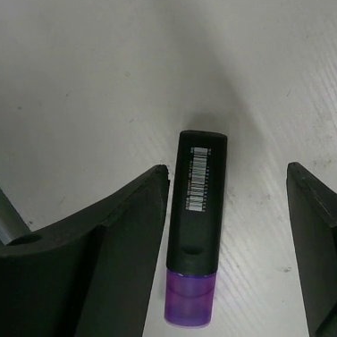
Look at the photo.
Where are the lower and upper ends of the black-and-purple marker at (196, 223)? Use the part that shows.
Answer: (184, 327) and (207, 131)
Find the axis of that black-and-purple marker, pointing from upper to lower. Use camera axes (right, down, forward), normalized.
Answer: [-0.09, 0.96, 0.27]
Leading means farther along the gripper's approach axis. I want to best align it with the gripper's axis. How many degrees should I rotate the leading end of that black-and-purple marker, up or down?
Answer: turn it 48° down
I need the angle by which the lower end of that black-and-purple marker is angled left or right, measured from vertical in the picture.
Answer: 7° left
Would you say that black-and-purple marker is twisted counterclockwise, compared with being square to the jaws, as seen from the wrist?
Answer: no
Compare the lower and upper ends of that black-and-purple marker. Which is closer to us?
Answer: the upper end
